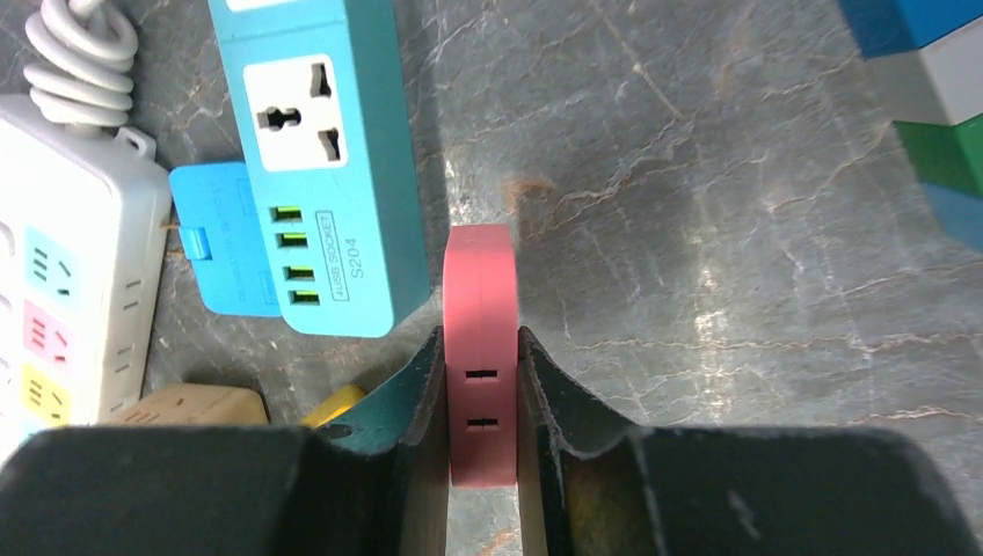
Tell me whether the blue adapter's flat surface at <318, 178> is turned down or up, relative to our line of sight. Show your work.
Normal (right, down, forward): [-0.29, 0.32, -0.90]
Result: Down

